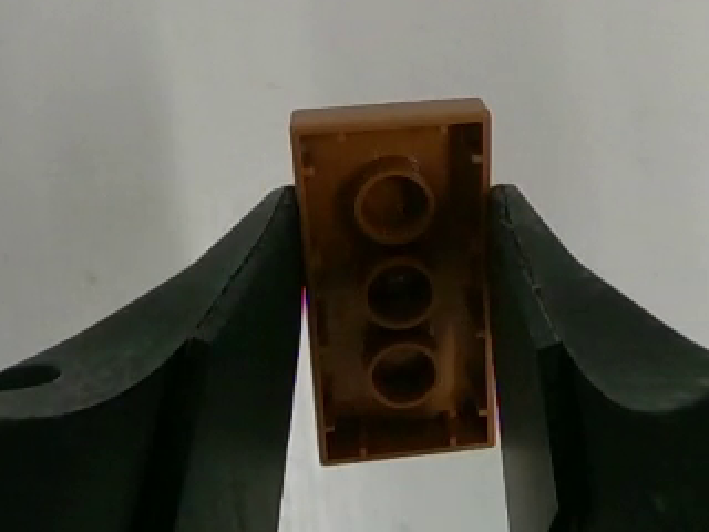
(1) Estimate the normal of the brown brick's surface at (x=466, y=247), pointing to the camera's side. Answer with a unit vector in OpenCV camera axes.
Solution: x=0.09, y=0.38, z=-0.92
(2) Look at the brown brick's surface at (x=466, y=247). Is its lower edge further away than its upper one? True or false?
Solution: True.
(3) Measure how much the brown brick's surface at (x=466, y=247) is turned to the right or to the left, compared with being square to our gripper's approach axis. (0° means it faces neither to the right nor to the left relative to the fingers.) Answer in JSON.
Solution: {"direction": "right", "degrees": 13}
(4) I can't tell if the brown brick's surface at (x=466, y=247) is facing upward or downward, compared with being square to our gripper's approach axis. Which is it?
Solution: Up.
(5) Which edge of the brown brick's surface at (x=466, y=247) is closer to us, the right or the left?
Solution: Left.
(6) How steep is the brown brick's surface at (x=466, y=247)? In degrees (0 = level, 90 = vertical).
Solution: 26°.
